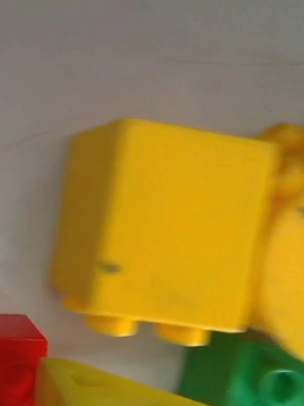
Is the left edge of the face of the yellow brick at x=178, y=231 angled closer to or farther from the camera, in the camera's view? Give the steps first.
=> Normal (right, down, forward): (0.46, 0.03, -0.89)
Result: closer
